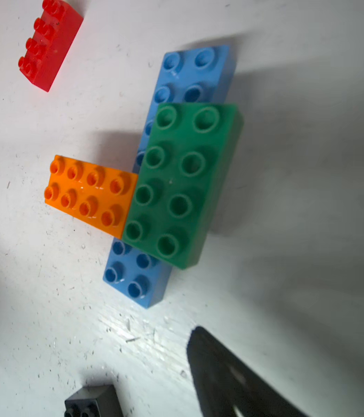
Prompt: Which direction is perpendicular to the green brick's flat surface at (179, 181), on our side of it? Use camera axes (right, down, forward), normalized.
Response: (-0.26, -0.08, -0.96)

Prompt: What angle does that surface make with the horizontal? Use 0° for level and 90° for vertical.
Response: 3°.

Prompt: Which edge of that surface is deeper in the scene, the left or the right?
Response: The left edge.

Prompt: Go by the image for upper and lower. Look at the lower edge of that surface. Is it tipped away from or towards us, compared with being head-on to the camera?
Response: Towards us.

